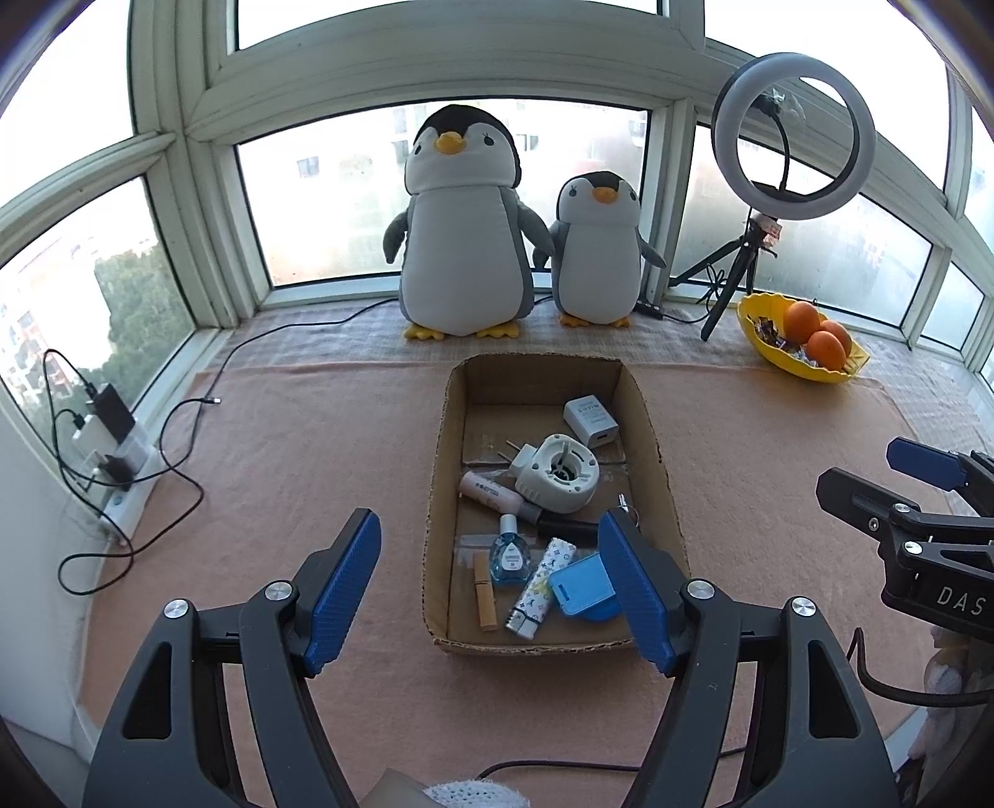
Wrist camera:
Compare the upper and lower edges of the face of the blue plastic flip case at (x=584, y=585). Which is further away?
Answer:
upper
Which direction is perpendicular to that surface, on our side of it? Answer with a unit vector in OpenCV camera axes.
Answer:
x=-0.13, y=-0.70, z=-0.71
